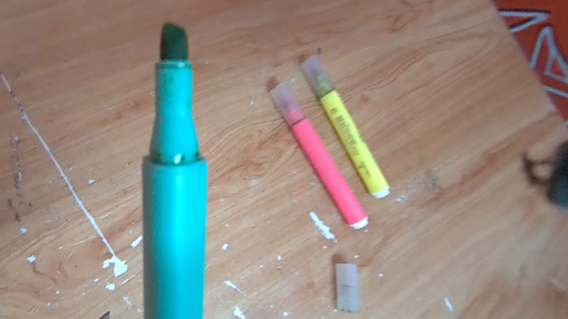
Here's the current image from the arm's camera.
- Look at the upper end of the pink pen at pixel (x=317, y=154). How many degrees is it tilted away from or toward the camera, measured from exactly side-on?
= 3 degrees toward the camera.
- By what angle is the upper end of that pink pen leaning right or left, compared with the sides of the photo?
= 31 degrees left.
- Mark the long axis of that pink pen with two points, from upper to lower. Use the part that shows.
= (x=276, y=86) and (x=361, y=228)
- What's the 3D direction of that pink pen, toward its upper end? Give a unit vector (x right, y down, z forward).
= x=-0.52, y=-0.86, z=-0.02
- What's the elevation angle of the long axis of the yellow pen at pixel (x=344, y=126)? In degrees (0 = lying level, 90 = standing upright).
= 0 degrees.
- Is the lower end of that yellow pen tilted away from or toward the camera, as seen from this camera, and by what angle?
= 0 degrees.
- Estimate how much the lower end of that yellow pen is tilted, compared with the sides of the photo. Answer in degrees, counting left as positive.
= -29
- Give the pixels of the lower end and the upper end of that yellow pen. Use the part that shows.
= (x=382, y=197) and (x=307, y=58)
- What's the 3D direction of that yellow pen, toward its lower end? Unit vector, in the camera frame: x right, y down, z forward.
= x=0.47, y=0.88, z=0.01
